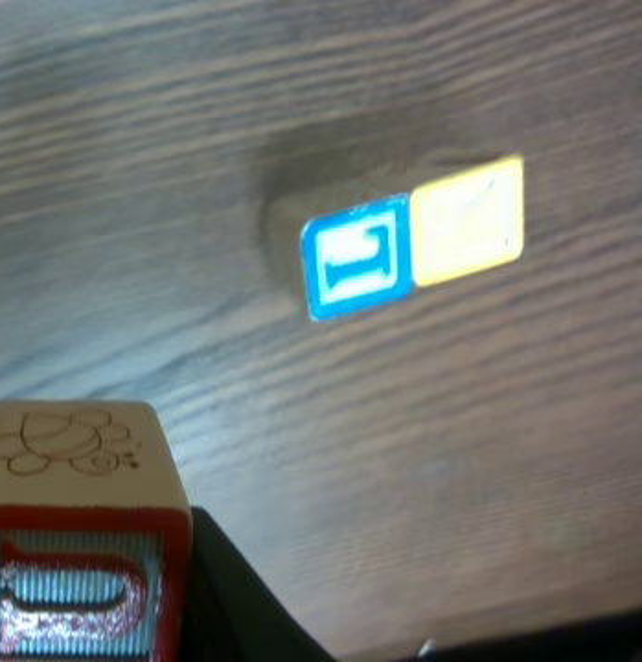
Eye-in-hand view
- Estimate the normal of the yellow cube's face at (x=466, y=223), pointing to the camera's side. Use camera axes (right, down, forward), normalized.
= (0.41, 0.39, -0.83)
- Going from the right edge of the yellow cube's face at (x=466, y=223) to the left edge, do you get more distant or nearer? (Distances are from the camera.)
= Nearer
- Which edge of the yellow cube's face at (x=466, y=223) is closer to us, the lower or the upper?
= Upper
